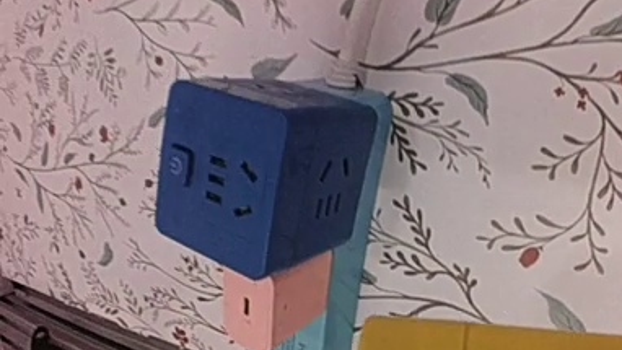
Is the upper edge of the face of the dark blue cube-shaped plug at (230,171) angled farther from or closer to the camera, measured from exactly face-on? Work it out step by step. Normal (right, down, forward): x=-0.56, y=0.11, z=-0.82
Result: Closer
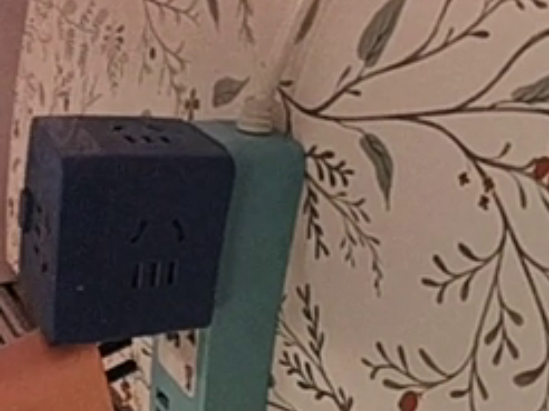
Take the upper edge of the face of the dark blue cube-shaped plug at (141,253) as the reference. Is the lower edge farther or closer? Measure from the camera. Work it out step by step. Normal (right, down, forward): x=0.49, y=0.38, z=-0.79
Result: Farther
